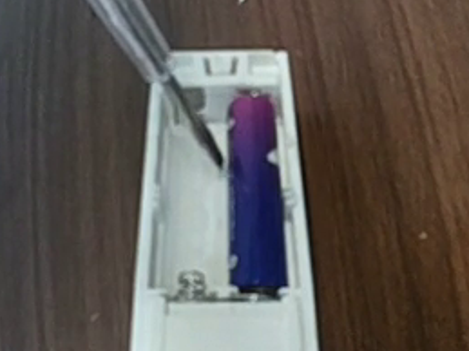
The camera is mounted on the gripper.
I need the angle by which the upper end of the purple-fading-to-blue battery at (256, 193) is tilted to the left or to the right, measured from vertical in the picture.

1 deg to the left

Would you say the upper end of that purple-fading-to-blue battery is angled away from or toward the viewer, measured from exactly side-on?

away from the viewer

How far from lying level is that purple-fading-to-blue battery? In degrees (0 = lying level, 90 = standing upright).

11 deg

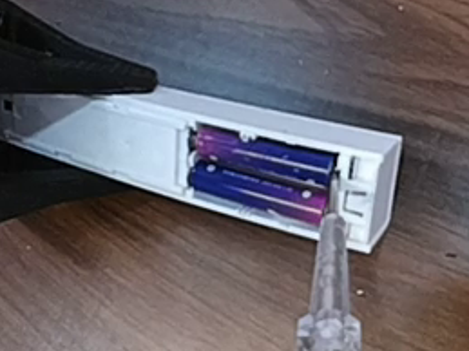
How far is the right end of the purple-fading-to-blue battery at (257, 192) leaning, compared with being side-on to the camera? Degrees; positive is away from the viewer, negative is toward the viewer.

-23

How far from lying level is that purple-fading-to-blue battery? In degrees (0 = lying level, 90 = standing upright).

5 deg

